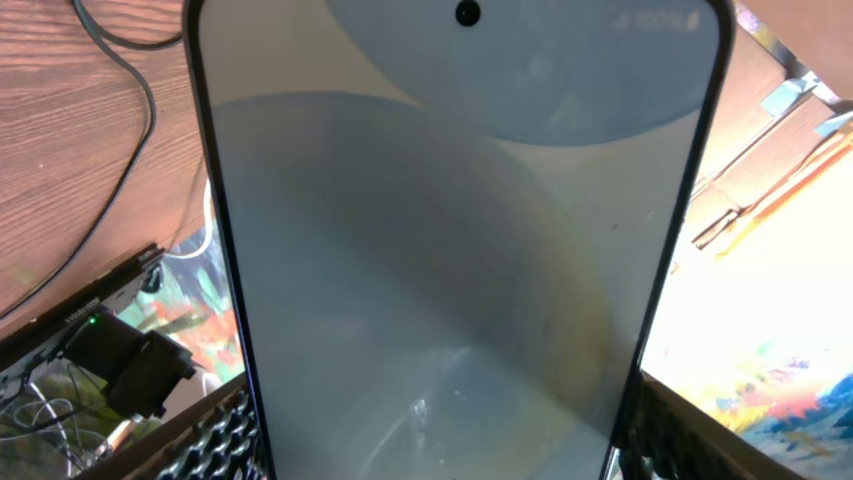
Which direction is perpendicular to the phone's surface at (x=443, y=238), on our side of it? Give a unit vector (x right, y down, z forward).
[-0.01, 0.37, -0.93]
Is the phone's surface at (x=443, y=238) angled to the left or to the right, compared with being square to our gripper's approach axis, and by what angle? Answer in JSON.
{"direction": "none", "degrees": 0}
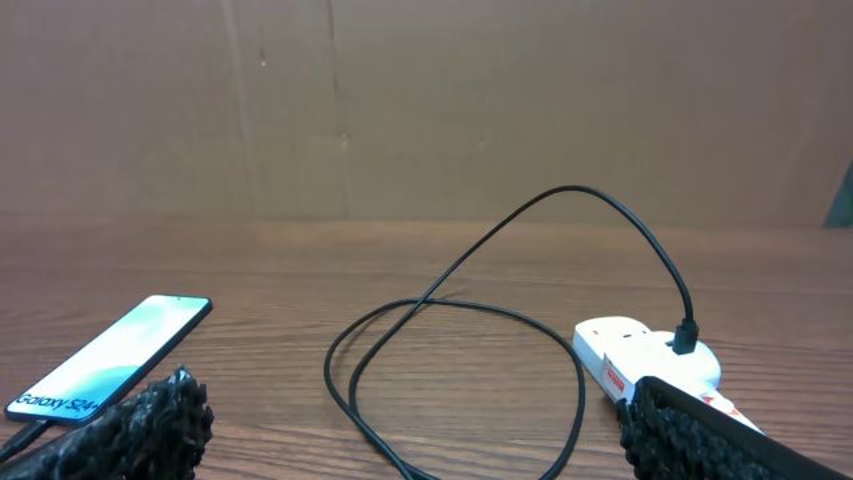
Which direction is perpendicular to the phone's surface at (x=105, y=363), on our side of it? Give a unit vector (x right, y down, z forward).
[-0.04, -0.90, -0.44]
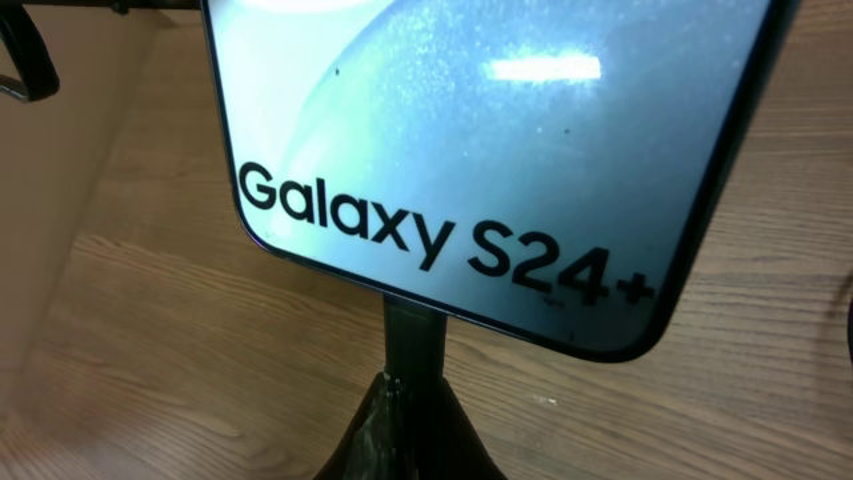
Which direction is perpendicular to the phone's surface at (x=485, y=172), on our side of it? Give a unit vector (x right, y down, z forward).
[-0.35, 0.40, -0.85]
